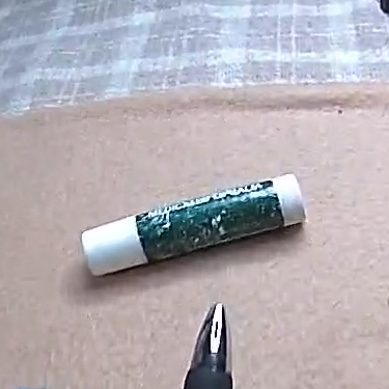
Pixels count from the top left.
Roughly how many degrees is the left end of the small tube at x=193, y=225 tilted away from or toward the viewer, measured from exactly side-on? Away from the viewer by 4°.
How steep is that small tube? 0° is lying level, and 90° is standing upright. 1°.
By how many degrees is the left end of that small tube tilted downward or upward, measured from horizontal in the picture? Downward by 16°.
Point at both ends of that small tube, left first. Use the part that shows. x=85, y=257 and x=302, y=196
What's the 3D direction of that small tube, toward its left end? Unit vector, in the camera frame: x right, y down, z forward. x=-0.96, y=0.28, z=0.05
